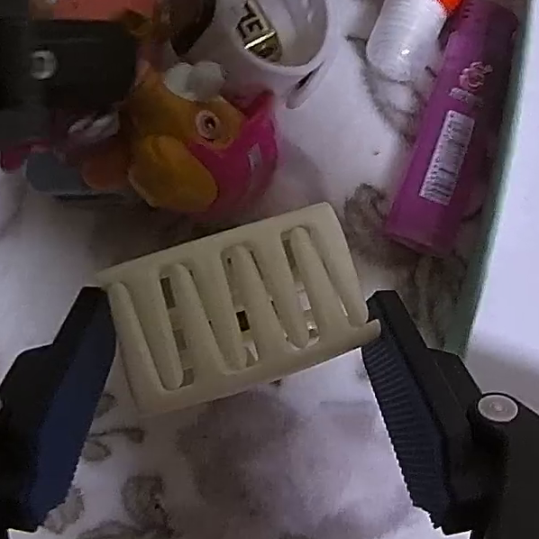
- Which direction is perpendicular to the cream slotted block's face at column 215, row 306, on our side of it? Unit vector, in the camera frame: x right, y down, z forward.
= [0.03, -0.24, -0.97]
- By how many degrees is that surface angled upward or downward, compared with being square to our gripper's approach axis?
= 40° upward
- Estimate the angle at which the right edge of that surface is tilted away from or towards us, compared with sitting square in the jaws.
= 2° towards us
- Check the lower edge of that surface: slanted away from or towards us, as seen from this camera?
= towards us
